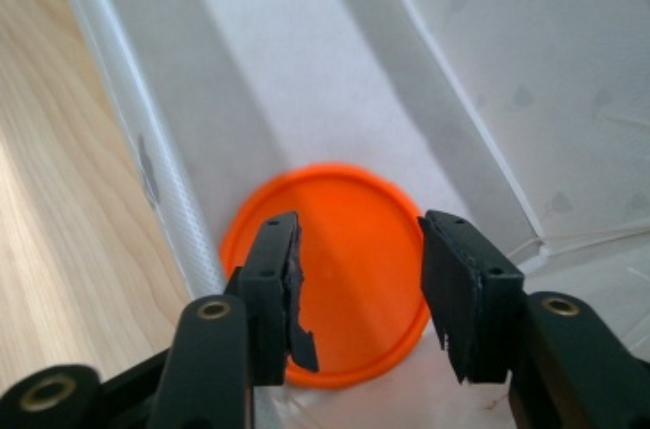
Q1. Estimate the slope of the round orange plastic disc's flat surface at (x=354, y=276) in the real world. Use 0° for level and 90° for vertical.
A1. 5 degrees.

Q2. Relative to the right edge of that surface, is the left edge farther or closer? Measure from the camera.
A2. Closer.

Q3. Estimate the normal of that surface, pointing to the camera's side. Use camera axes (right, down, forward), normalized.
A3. [0.12, -0.27, -0.96]

